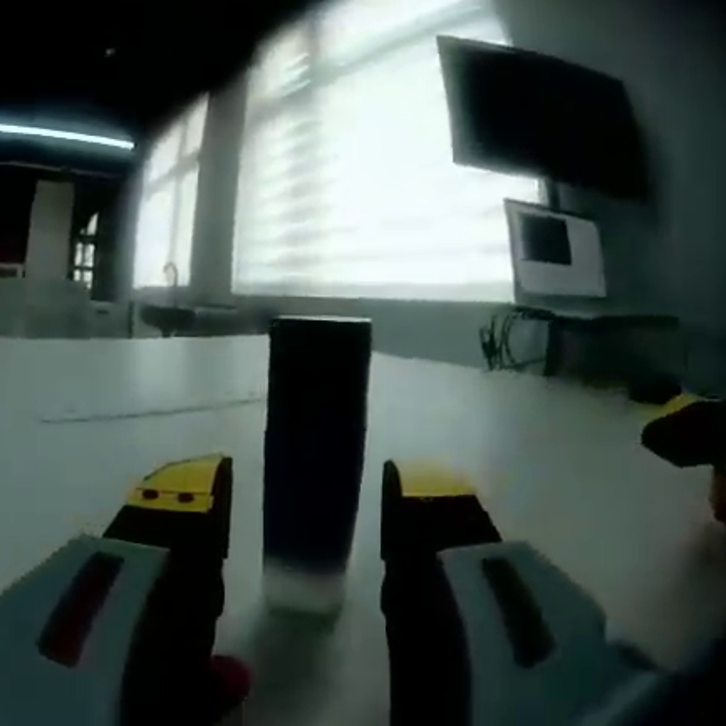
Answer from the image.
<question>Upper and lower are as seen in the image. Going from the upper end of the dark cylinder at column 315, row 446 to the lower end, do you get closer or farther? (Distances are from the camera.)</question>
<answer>farther</answer>
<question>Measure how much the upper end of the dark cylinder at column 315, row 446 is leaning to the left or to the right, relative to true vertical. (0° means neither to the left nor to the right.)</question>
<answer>0°</answer>
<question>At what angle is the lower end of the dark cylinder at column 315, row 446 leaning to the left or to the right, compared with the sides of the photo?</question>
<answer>4° left</answer>
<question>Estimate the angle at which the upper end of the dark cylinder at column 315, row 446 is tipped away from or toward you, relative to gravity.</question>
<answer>3° away</answer>
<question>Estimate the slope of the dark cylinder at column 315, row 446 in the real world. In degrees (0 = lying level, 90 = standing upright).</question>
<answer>87°</answer>
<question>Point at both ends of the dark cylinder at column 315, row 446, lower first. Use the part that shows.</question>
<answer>column 304, row 573 and column 322, row 317</answer>
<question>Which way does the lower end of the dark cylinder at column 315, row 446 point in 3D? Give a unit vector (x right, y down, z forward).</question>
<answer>[-0.05, 0.99, 0.12]</answer>
